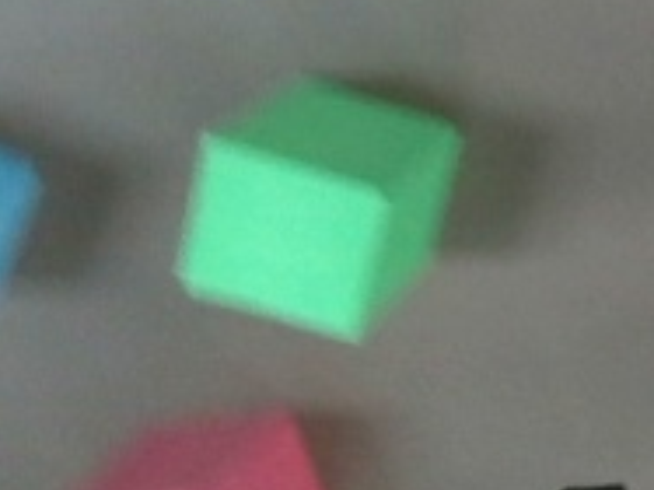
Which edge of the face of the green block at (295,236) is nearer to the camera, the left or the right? right
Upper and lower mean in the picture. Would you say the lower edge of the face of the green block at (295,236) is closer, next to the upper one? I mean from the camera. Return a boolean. false
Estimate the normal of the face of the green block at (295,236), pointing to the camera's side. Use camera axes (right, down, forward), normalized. (-0.44, 0.43, -0.79)
